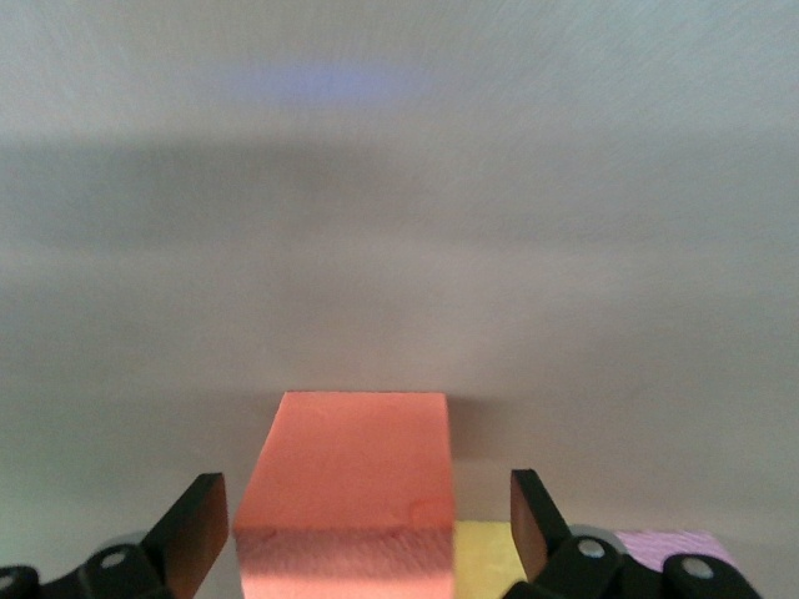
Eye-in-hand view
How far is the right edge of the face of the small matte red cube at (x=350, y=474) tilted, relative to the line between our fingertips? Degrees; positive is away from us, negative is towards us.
0

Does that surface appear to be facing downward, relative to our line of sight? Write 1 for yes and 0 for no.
0

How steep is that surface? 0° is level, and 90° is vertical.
88°

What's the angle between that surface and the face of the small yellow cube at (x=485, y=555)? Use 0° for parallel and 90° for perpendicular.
2°

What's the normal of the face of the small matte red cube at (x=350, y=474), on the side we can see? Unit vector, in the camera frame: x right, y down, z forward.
[0.00, -0.93, -0.36]

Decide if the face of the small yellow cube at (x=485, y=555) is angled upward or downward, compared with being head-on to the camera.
Upward

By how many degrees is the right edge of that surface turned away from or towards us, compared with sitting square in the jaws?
Away from us by 1°

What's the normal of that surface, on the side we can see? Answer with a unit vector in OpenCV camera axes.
[0.00, -0.95, -0.32]

